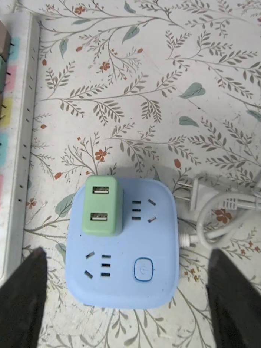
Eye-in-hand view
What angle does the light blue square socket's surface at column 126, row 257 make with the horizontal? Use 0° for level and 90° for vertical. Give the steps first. Normal (right, down, forward): x=-0.07, y=-0.24, z=-0.97
Up: x=-0.08, y=-0.23, z=-0.97
Result: 1 degree
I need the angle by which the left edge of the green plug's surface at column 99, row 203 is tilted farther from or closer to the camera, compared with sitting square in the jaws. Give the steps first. Normal (right, down, forward): x=-0.04, y=-0.19, z=-0.98
Line between the fingertips: x=1.00, y=-0.01, z=0.02
Result: Farther by 3 degrees
